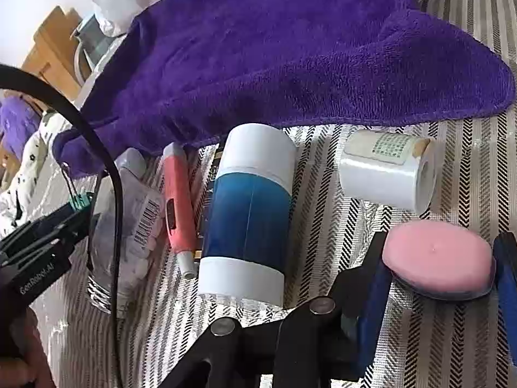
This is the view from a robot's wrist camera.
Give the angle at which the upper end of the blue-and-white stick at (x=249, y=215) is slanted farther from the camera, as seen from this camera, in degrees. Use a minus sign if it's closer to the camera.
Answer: 23
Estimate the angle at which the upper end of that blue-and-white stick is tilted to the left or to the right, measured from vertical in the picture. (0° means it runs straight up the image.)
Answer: To the right by 9 degrees
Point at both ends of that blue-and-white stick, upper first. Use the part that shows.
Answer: (x=269, y=125) and (x=239, y=306)
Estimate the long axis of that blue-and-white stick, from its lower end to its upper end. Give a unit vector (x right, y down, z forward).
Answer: x=0.19, y=-0.89, z=0.42
